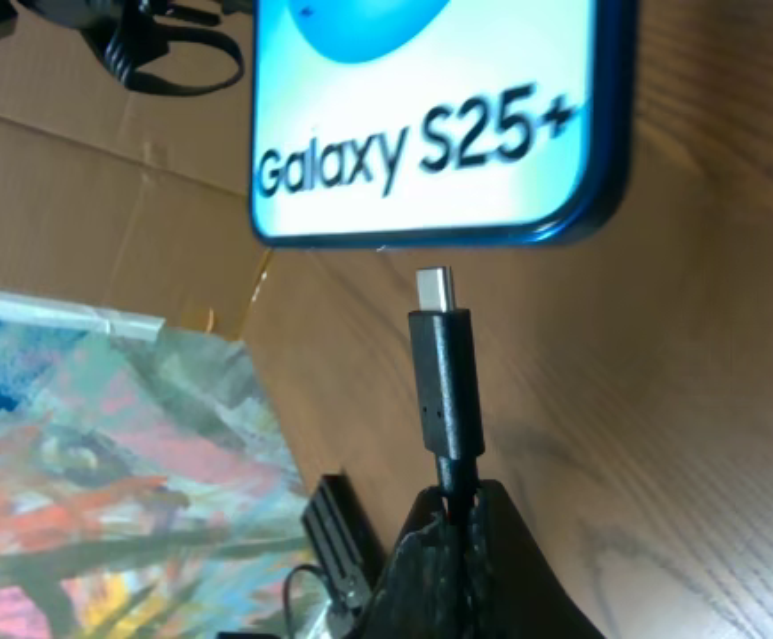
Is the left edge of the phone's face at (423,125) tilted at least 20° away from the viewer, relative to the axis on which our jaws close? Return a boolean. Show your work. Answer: Normal (right, down, forward): [-0.75, 0.01, -0.66]
Line between the fingertips: [0.99, 0.01, -0.11]
Result: True
